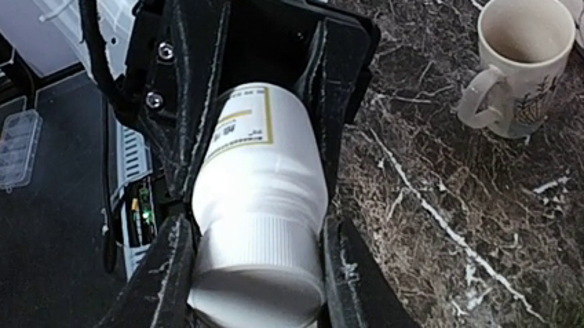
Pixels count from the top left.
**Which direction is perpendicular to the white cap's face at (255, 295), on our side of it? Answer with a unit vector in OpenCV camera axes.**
(0.03, 0.49, -0.87)

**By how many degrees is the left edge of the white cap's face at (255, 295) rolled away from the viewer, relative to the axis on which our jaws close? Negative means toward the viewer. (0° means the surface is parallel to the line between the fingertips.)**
2

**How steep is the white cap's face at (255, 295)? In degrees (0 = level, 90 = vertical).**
59 degrees.

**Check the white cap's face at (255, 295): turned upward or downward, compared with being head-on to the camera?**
Down.

